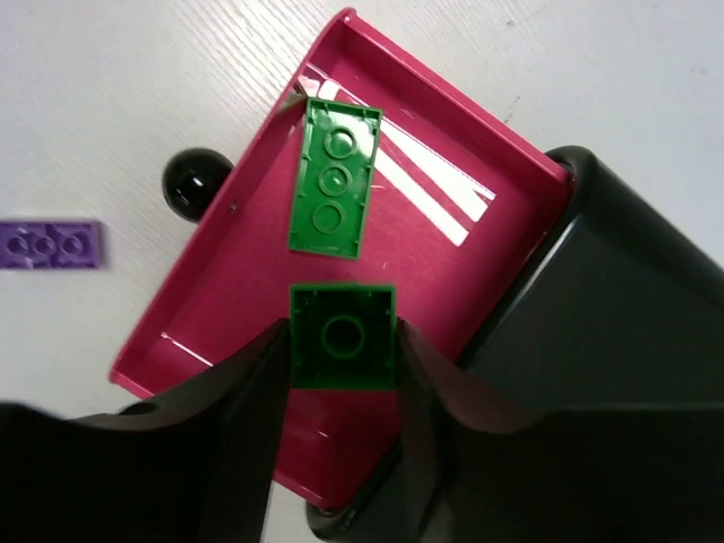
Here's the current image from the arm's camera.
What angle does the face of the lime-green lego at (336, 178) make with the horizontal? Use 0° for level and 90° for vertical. 1 degree.
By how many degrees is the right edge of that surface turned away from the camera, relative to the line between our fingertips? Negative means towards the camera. 8
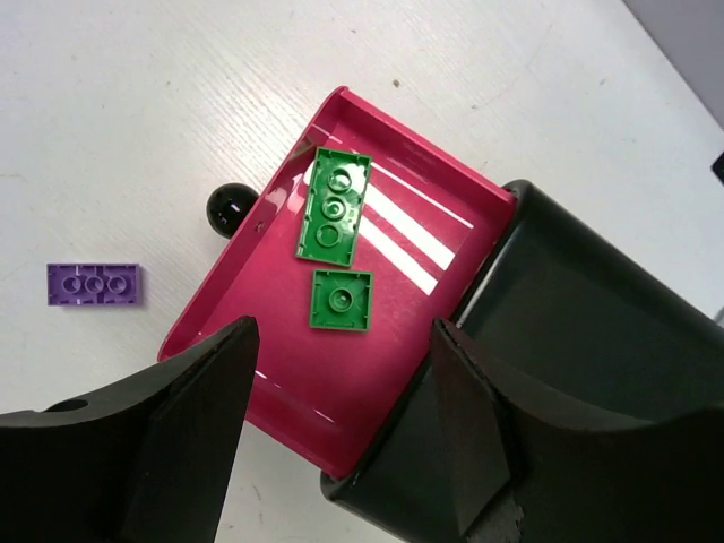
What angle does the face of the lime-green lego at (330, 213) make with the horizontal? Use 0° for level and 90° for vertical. 2 degrees.
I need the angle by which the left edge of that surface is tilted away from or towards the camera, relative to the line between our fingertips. Towards the camera by 8 degrees.
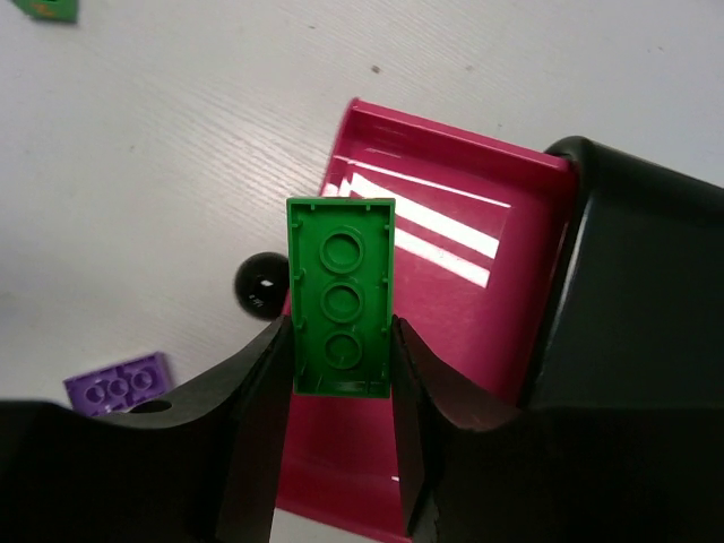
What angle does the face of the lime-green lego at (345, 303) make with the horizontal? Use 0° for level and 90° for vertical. 14 degrees.
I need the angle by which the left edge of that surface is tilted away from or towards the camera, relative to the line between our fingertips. Away from the camera by 4 degrees.
